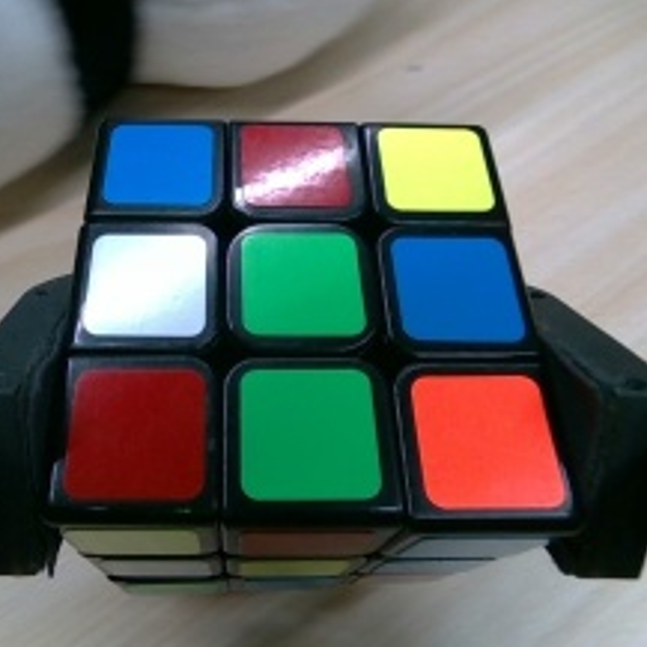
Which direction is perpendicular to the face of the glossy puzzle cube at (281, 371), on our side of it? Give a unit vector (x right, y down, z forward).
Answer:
x=0.13, y=-0.44, z=-0.89
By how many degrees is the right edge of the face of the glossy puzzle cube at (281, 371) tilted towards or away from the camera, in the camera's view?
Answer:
4° away
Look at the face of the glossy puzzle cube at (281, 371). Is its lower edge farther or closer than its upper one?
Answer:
Closer
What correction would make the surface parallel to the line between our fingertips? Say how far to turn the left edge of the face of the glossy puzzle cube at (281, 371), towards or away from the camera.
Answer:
0°
